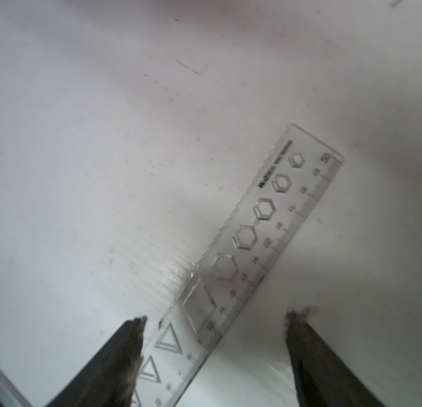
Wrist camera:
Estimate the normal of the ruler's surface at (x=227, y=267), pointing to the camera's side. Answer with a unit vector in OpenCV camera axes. x=-0.19, y=-0.03, z=-0.98
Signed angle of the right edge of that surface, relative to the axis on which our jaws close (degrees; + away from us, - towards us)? -11
